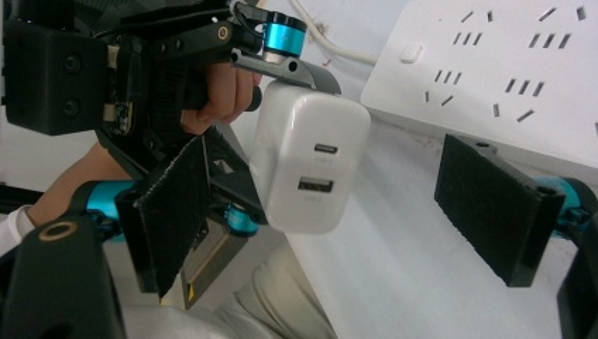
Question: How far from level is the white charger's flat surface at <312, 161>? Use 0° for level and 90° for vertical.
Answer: 66°

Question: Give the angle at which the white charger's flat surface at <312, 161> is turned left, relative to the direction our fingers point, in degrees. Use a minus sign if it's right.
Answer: -8

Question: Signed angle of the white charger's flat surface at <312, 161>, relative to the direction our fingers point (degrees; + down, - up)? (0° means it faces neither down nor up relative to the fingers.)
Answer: 2

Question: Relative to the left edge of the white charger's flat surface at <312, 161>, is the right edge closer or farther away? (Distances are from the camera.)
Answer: farther away

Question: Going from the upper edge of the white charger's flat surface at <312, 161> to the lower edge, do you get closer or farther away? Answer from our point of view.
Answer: farther away

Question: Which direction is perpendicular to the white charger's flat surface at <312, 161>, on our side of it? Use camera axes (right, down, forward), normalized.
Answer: (0.14, 0.32, -0.94)

